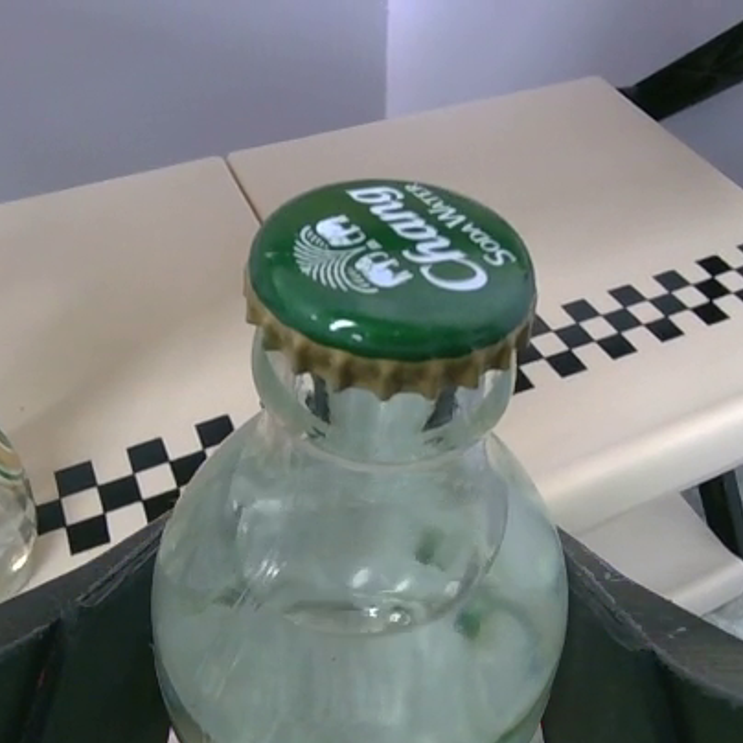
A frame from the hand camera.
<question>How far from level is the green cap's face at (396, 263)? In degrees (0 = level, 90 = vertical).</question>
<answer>4°</answer>
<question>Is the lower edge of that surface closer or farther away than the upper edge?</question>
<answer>closer</answer>
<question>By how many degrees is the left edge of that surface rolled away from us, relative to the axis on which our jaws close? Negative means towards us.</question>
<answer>-3</answer>
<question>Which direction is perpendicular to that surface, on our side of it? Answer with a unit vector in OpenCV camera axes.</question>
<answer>x=0.04, y=-0.73, z=-0.68</answer>
